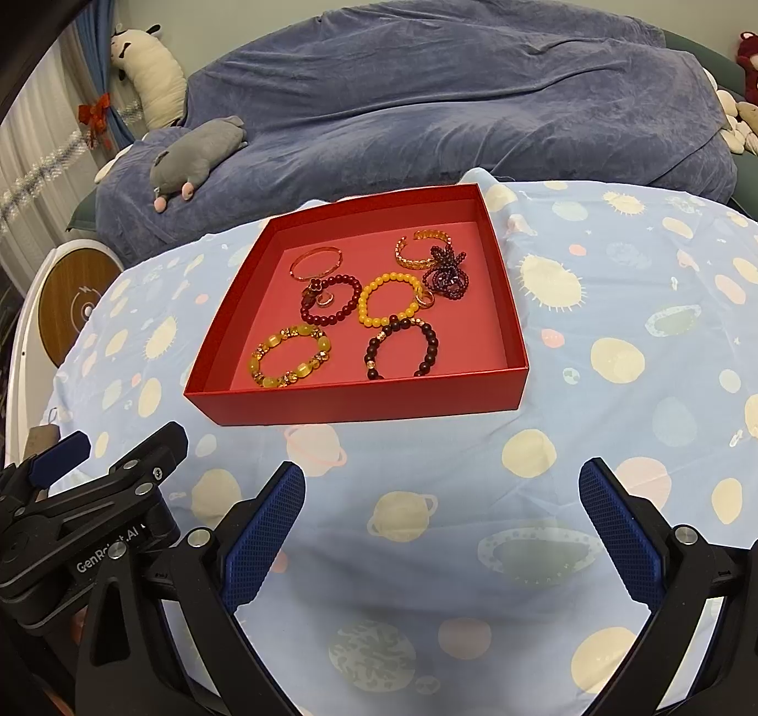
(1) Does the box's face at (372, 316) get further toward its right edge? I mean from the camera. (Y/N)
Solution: N
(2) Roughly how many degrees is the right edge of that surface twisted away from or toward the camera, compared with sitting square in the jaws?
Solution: toward by 5 deg
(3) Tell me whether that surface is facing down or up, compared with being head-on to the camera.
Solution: up
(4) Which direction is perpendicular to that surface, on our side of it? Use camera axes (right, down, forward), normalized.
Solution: [-0.23, -0.58, -0.78]
